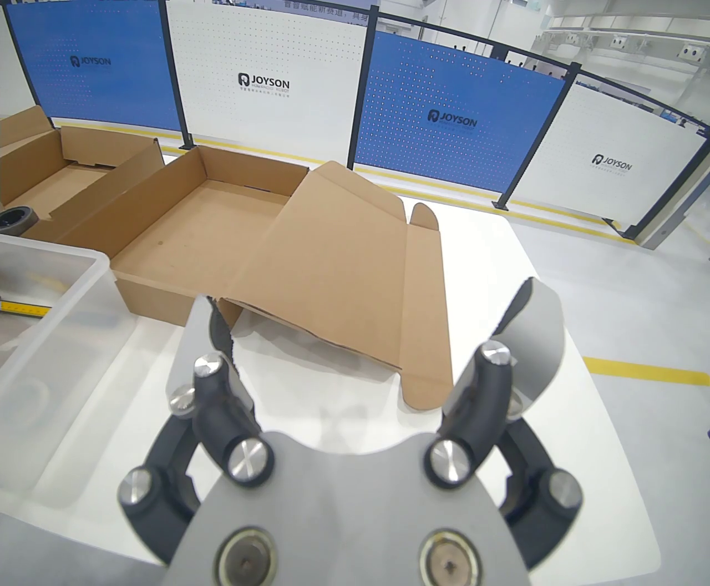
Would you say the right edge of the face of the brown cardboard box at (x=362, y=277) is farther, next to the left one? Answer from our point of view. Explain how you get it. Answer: Normal (right, down, forward): x=0.43, y=-0.56, z=-0.71
Result: yes
